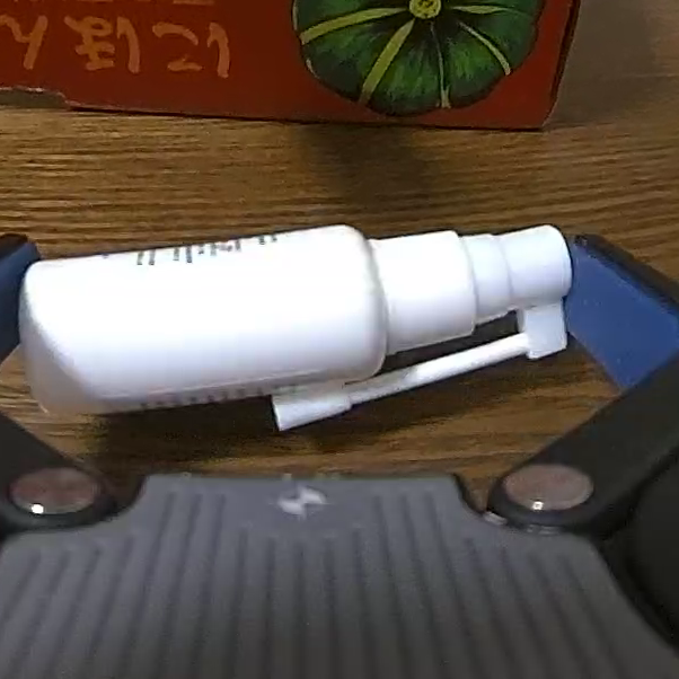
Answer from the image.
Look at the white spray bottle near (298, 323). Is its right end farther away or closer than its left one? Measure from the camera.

farther away

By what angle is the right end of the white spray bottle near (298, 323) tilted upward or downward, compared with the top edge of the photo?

up by 7°

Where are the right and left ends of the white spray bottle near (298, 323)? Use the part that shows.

(575, 278) and (19, 347)

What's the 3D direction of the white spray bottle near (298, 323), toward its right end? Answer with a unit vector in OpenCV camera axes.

x=0.97, y=-0.14, z=0.21

